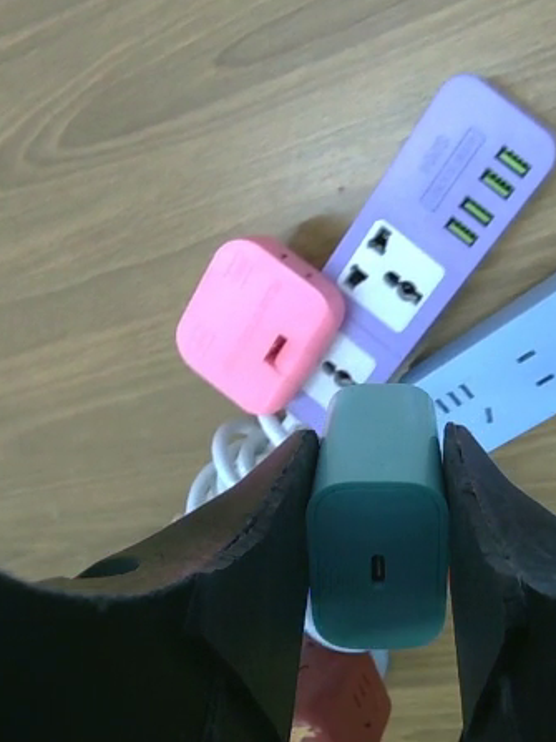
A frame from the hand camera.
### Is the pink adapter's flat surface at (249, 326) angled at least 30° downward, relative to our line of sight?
nope

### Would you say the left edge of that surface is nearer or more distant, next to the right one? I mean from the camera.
more distant

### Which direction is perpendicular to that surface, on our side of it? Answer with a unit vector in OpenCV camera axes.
x=-0.42, y=0.32, z=-0.85

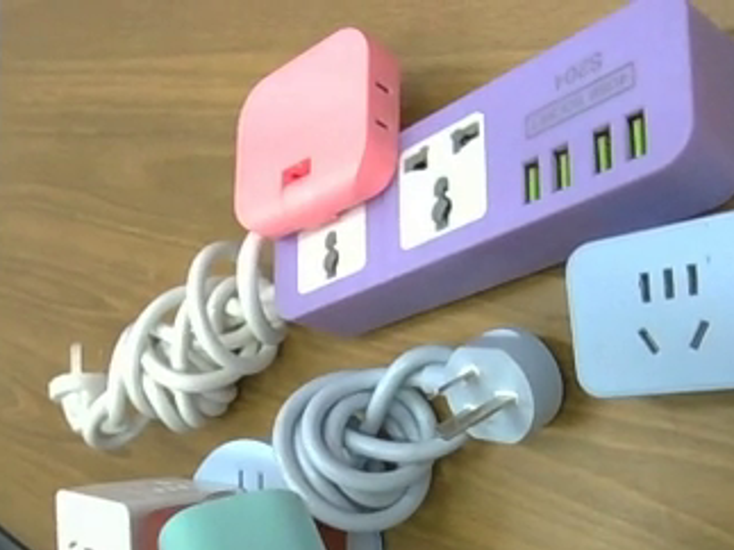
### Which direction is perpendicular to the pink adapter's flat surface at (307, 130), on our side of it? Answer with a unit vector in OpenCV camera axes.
x=-0.66, y=-0.22, z=-0.72

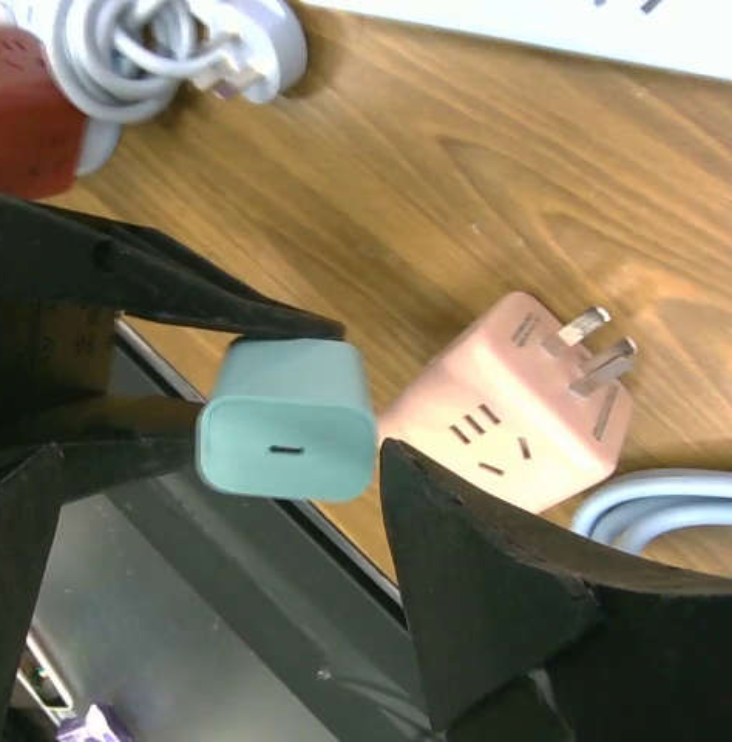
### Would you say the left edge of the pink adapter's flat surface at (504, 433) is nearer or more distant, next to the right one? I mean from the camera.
more distant

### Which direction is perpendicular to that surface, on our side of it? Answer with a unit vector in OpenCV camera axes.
x=-0.41, y=0.38, z=-0.83

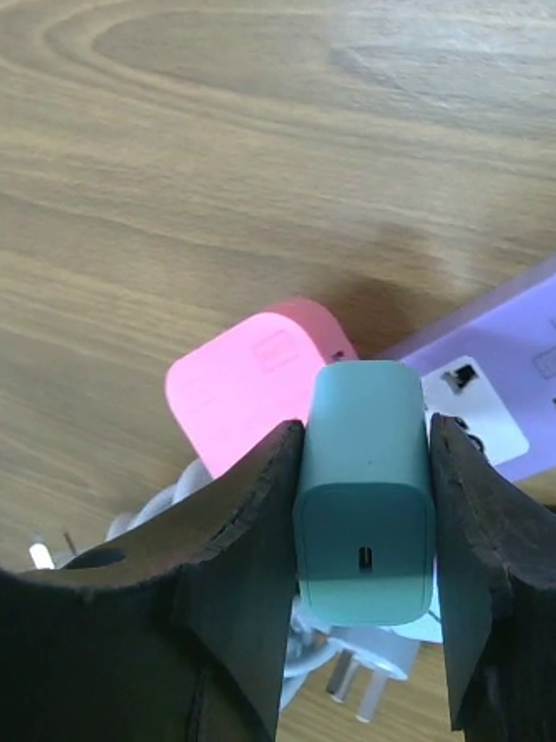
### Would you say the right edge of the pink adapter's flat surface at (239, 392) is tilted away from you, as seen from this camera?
nope

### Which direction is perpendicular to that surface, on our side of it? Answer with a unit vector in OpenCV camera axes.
x=-0.50, y=0.30, z=-0.81

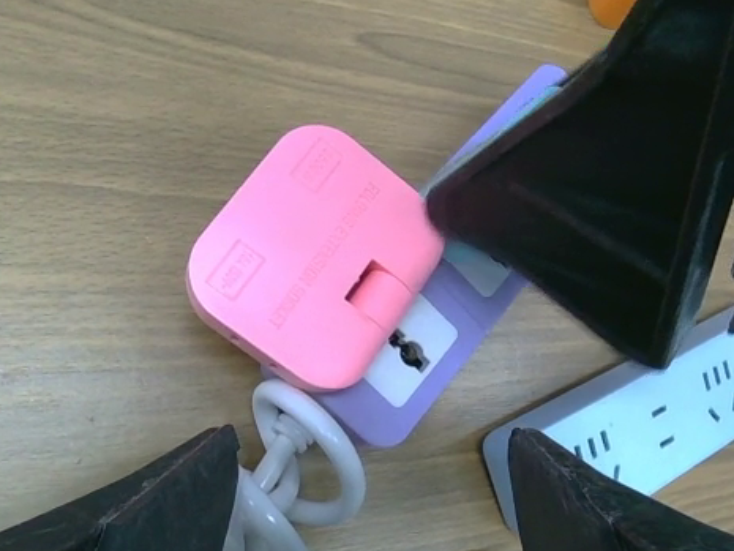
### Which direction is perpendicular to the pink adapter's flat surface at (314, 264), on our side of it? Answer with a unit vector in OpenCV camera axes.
x=0.27, y=-0.26, z=-0.93

